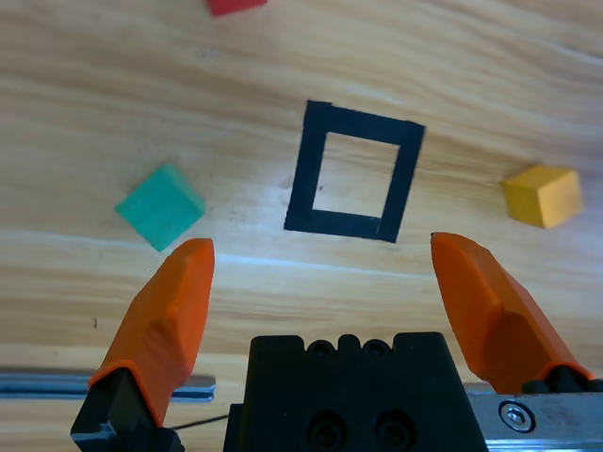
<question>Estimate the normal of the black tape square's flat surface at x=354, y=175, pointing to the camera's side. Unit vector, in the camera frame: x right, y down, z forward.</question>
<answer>x=0.21, y=0.26, z=-0.94</answer>
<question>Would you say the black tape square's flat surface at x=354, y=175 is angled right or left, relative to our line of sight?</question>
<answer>Right</answer>
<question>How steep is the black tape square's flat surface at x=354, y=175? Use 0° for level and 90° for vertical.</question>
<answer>0°</answer>
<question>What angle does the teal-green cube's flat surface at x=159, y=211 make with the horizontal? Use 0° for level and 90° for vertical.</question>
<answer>1°</answer>
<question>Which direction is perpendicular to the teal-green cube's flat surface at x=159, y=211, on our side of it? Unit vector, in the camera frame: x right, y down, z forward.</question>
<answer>x=0.20, y=0.25, z=-0.95</answer>
